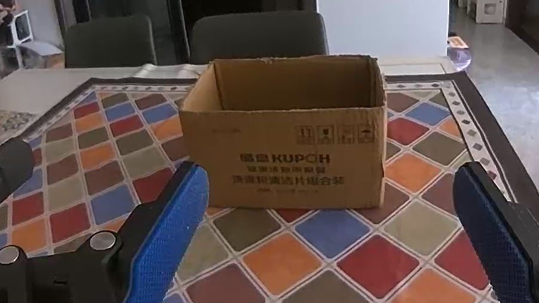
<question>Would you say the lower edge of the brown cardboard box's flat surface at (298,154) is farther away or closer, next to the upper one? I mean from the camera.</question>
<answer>farther away</answer>
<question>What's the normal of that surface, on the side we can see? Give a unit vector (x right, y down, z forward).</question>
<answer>[-0.17, 0.61, -0.77]</answer>
